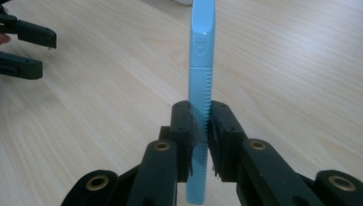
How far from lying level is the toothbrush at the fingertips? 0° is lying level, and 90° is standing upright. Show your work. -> Ends: upper (202, 0); lower (198, 204)
Axis, lower to upper (right, down, forward): x=-0.01, y=-0.96, z=-0.29
Up: x=-0.07, y=-0.52, z=-0.85
Result: 48 degrees
